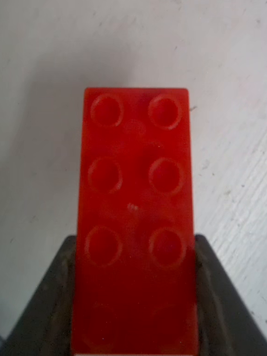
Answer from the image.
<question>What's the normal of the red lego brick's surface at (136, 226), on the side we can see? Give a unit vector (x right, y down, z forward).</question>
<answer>[-0.01, 0.01, -1.00]</answer>
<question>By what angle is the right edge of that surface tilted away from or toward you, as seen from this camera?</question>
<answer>0 deg</answer>
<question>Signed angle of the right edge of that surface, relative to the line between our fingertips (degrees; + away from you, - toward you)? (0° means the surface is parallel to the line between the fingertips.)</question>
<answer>0</answer>
